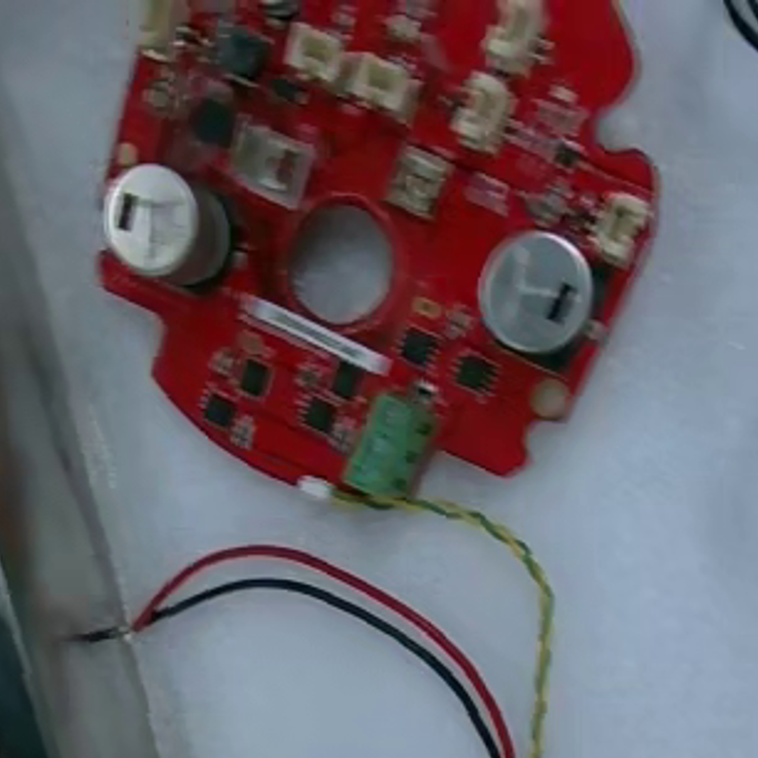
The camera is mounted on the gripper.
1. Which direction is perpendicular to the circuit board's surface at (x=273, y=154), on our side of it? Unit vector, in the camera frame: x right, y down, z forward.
x=-0.24, y=0.02, z=-0.97
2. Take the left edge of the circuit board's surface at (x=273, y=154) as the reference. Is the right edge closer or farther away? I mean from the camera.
closer
